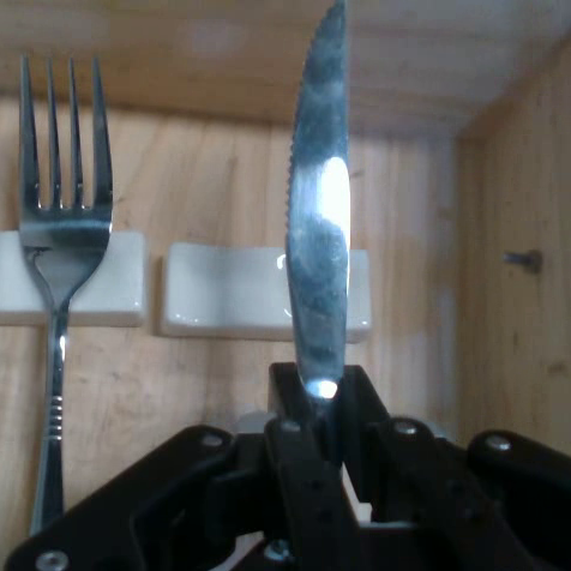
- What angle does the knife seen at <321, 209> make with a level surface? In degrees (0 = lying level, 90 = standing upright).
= 25°
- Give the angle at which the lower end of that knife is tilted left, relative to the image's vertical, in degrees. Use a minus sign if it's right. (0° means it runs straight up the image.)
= 1
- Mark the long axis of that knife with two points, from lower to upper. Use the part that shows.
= <319, 403> and <324, 1>
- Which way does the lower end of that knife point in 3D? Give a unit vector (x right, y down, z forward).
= x=0.00, y=0.99, z=0.13
